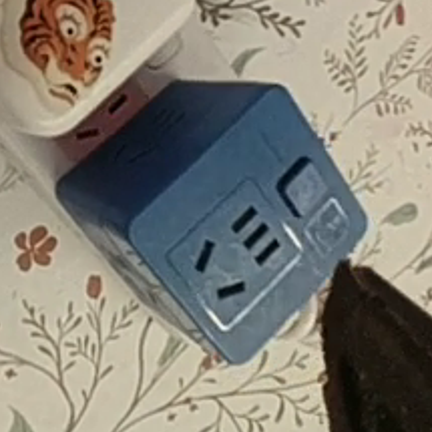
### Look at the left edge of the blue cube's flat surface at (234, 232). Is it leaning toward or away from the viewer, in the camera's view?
toward

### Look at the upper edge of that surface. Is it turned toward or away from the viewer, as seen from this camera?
toward

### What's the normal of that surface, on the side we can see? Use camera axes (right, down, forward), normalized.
[0.49, 0.20, -0.85]

